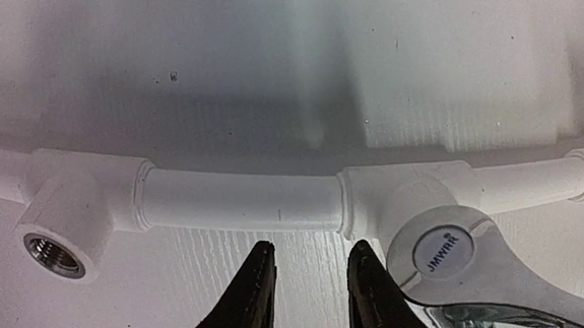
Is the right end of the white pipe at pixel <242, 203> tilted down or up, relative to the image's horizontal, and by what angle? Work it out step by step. Ends: right <342, 205>; left <142, 195>
Result: Down by 3 degrees
